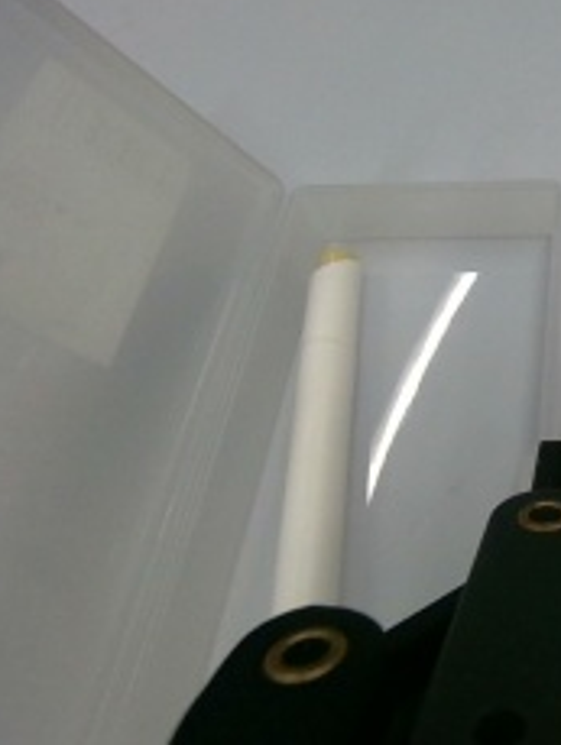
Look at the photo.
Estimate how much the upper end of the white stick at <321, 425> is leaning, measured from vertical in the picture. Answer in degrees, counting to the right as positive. 5
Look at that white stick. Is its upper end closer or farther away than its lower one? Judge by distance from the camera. farther away
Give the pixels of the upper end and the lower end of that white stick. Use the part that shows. <338, 248> and <304, 612>
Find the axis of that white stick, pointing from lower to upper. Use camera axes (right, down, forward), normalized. (0.10, -0.87, 0.47)
